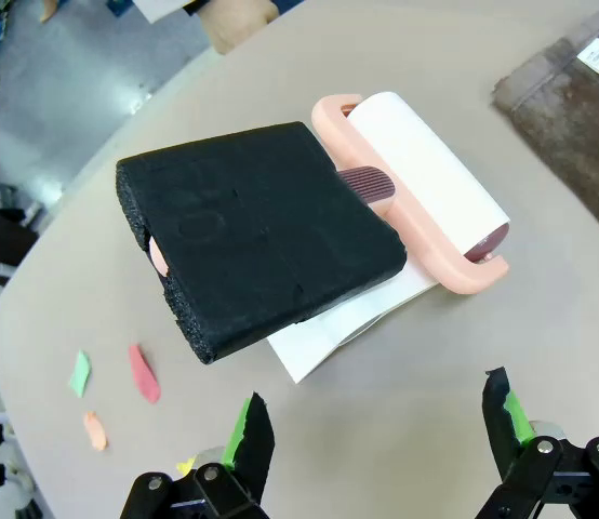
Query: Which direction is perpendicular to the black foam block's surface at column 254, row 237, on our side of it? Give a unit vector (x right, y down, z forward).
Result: x=0.27, y=-0.53, z=-0.81
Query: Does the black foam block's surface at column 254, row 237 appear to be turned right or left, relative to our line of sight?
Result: Right.
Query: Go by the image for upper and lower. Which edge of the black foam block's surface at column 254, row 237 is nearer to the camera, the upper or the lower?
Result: Lower.
